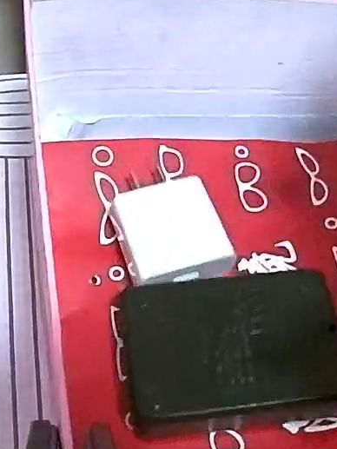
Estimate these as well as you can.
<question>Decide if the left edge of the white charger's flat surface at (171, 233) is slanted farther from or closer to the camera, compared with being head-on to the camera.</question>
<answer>closer</answer>
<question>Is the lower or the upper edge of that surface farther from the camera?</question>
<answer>upper</answer>
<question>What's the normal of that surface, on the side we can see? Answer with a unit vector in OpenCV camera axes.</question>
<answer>[0.13, -0.57, -0.81]</answer>
